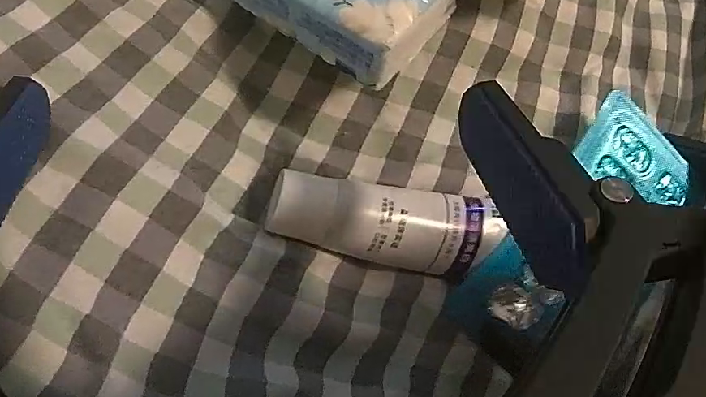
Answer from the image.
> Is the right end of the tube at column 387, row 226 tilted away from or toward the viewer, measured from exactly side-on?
away
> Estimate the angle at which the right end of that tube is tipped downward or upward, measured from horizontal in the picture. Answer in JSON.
{"direction": "down", "degrees": 11}
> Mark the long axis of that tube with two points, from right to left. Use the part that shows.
column 504, row 243 and column 270, row 198
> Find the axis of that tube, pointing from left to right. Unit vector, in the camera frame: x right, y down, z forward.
[0.94, 0.25, 0.23]
